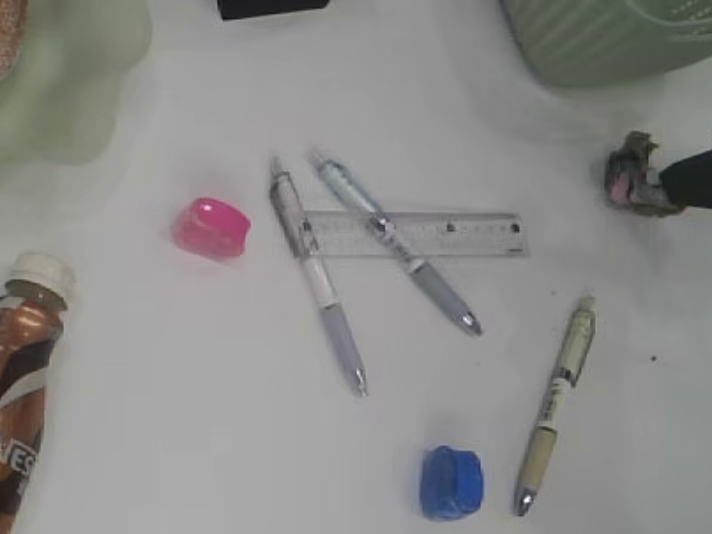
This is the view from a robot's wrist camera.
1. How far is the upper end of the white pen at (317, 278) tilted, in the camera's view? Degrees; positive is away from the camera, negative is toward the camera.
8
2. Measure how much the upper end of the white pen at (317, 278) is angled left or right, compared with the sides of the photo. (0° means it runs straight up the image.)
22° left
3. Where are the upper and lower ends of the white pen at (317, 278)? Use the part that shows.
(269, 159) and (366, 395)
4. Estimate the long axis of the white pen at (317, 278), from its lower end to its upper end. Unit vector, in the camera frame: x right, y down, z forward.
(-0.39, -0.91, 0.12)
